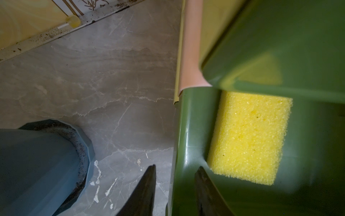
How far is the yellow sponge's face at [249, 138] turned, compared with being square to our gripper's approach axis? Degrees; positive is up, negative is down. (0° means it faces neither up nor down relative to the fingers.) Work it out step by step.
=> Normal (right, down, forward): [0.01, 0.03, -1.00]
Fingers: [0.01, -0.47, 0.88]
Result: 27
